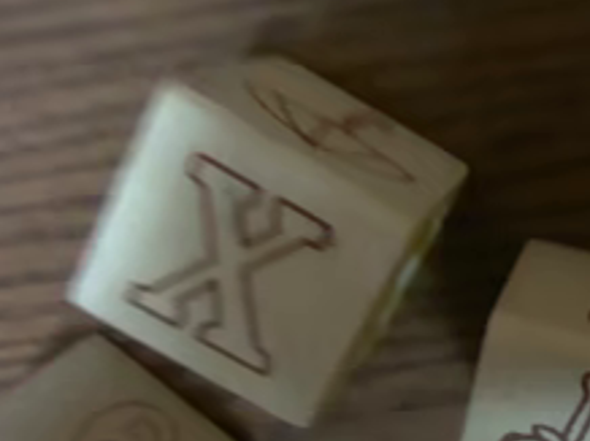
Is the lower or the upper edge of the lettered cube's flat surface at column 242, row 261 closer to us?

upper

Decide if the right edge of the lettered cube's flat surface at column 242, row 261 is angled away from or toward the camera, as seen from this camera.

toward

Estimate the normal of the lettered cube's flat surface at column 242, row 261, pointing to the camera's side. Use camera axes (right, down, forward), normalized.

[-0.37, 0.27, -0.89]

